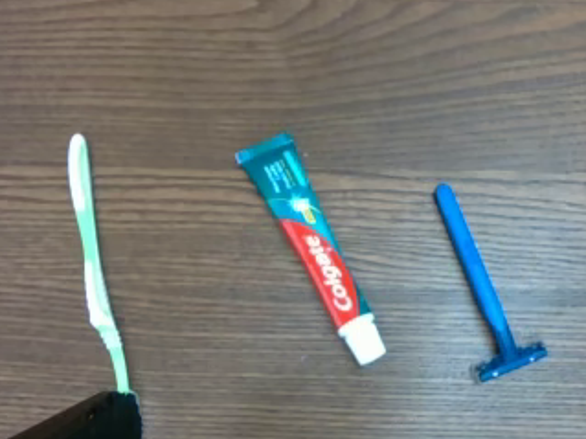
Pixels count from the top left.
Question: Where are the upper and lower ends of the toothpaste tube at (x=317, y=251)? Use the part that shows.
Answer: (x=258, y=142) and (x=376, y=359)

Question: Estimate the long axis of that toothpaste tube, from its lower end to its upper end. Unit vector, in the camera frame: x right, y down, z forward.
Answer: (-0.43, -0.82, 0.38)

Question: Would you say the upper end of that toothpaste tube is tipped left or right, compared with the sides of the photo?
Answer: left

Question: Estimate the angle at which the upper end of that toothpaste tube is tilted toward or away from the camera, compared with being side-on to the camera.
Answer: 20 degrees away

